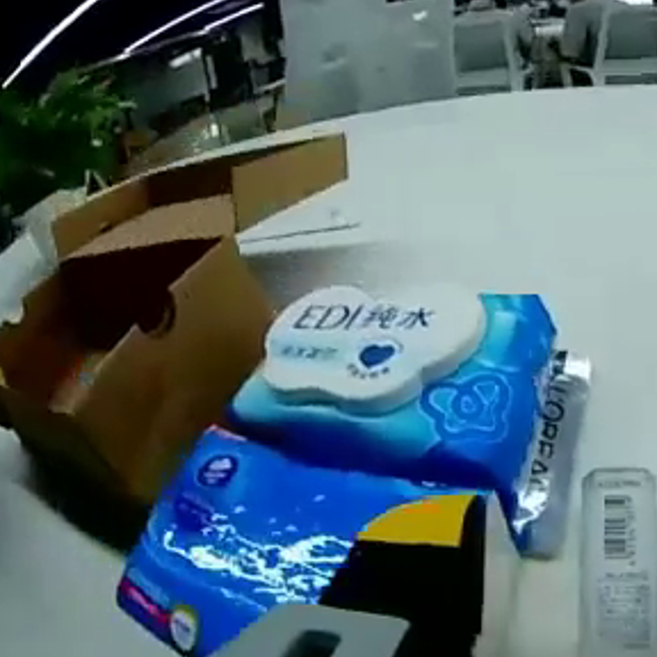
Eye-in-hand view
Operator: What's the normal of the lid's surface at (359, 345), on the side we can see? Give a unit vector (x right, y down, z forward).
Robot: (-0.38, -0.77, -0.52)
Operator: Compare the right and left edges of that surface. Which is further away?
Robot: left
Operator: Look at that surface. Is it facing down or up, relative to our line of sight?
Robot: up
